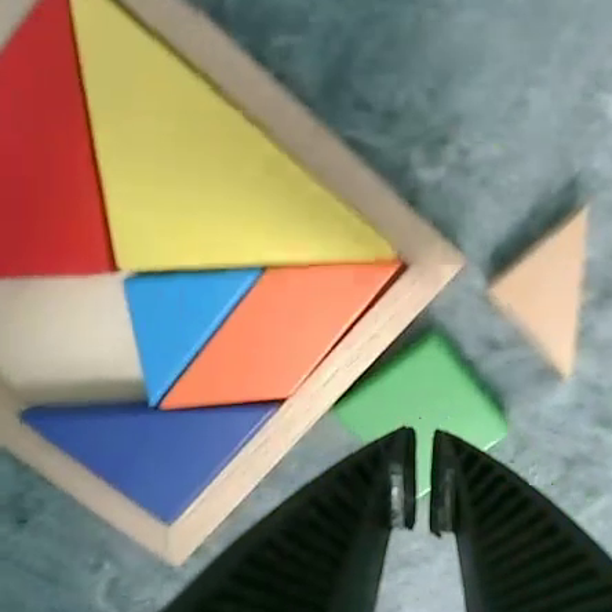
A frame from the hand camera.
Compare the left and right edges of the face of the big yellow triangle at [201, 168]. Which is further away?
left
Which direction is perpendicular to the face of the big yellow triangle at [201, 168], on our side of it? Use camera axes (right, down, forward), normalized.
(-0.17, 0.18, -0.97)
